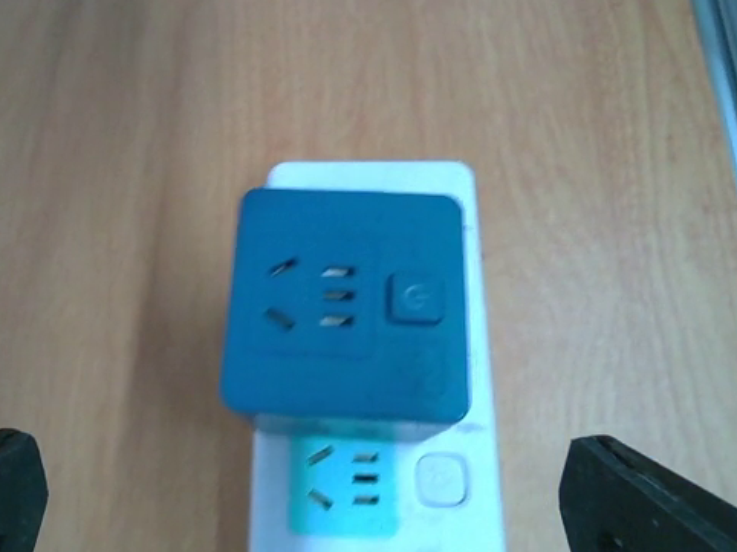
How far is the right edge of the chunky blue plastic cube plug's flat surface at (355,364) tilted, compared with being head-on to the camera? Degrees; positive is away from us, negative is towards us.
3
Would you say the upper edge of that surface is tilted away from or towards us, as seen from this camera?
away
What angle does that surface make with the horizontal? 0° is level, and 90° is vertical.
0 deg
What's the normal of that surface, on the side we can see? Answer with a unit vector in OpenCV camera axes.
(0.06, -0.32, -0.95)
